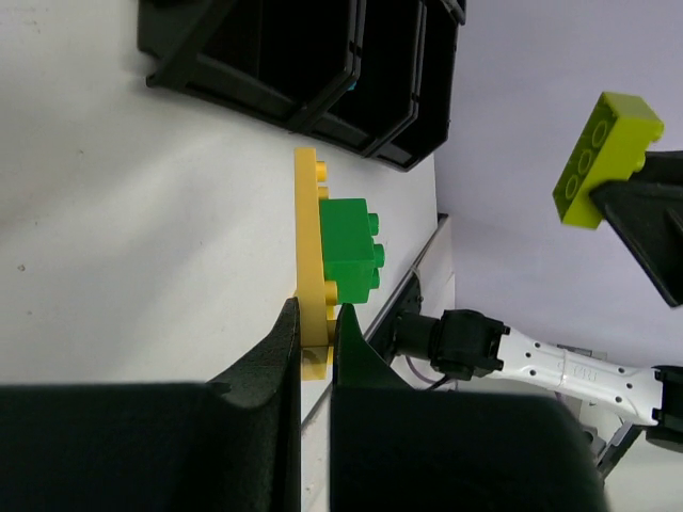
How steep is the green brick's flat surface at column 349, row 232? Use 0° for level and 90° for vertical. 69 degrees
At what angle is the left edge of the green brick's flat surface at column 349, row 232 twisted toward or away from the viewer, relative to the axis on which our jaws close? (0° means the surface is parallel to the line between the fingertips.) 1 degree toward
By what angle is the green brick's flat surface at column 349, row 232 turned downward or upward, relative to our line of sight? 36 degrees up
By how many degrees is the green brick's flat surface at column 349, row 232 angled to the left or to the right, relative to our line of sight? 2 degrees right
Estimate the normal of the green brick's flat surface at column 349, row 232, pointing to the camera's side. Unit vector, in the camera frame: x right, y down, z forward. x=0.02, y=-0.54, z=-0.84
